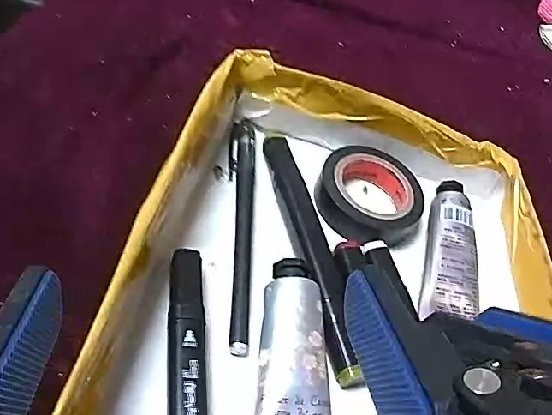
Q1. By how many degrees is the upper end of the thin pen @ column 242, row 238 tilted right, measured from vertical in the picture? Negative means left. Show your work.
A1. Ends: upper column 244, row 119; lower column 240, row 356
Result: 1

